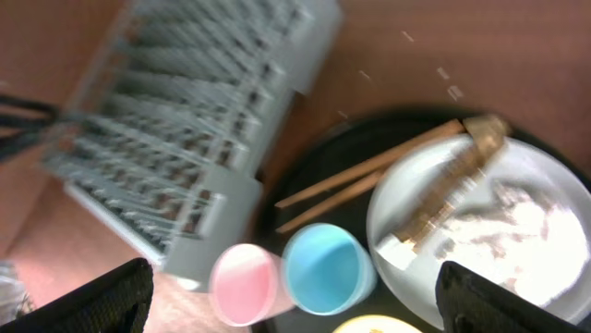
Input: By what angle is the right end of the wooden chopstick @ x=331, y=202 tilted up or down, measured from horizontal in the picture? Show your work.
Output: Ends: right x=386, y=172; left x=277, y=232
Result: 29° up
